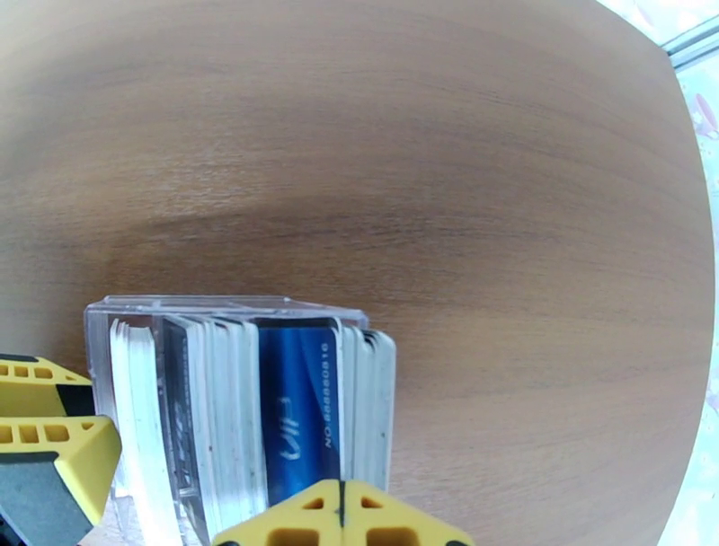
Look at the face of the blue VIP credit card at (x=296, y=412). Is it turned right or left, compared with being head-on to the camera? left
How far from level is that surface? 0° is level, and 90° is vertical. 16°
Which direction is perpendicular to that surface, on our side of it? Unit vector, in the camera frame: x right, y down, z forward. x=-0.11, y=-0.06, z=-0.99
